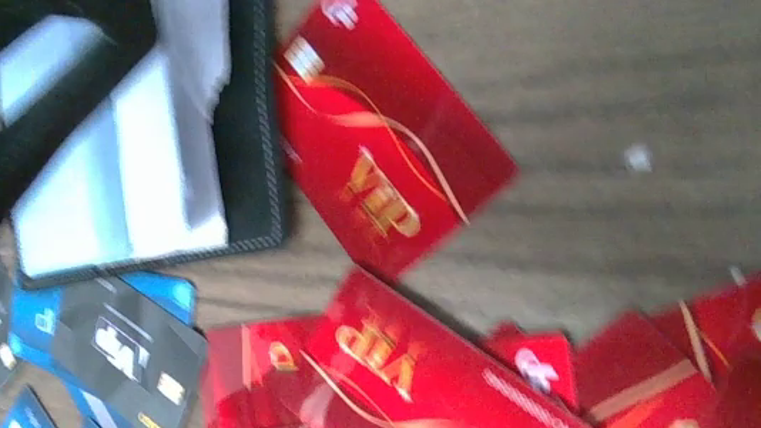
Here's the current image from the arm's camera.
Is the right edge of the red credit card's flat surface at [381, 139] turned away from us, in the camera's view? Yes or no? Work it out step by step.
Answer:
Normal (right, down, forward): x=-0.40, y=-0.08, z=-0.91
Result: no
